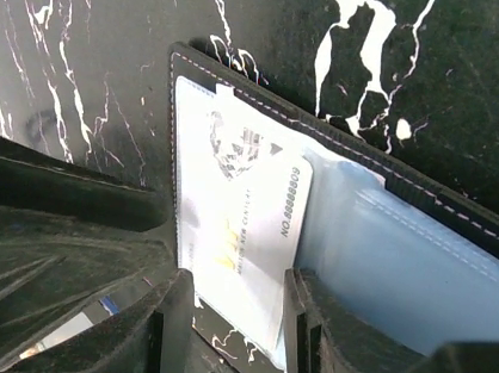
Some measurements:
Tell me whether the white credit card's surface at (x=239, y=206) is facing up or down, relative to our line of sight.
down
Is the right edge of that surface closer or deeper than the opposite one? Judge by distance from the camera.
closer
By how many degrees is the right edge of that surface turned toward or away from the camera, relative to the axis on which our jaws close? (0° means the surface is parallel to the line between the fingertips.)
47 deg toward the camera
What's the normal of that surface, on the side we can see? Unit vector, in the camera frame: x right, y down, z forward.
[-0.74, 0.31, -0.60]
